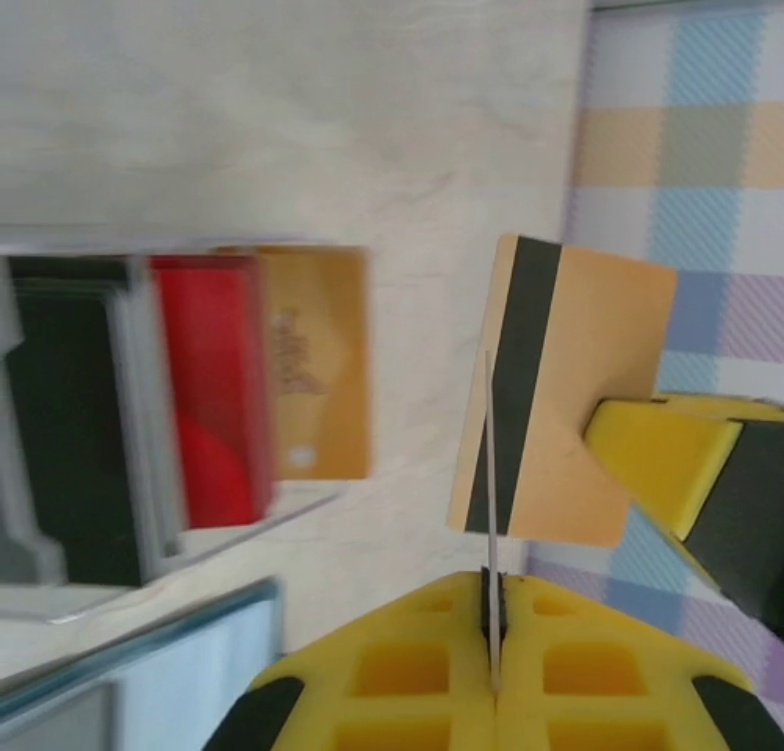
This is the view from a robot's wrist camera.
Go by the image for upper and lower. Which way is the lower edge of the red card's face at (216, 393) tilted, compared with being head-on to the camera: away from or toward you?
away

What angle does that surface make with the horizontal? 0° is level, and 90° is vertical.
52°

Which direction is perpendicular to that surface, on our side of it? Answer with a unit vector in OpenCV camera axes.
x=0.07, y=0.27, z=-0.96

